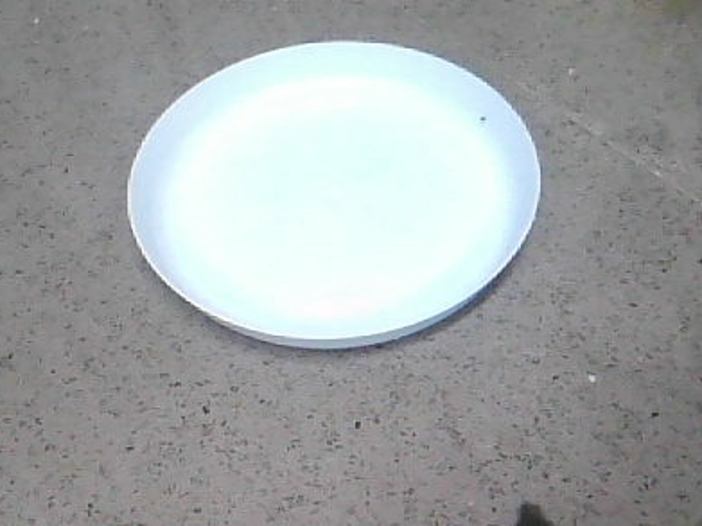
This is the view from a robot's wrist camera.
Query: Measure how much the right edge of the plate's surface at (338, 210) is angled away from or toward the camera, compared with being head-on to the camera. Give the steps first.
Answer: Normal (right, down, forward): [-0.03, -0.66, -0.75]
Result: toward by 3°
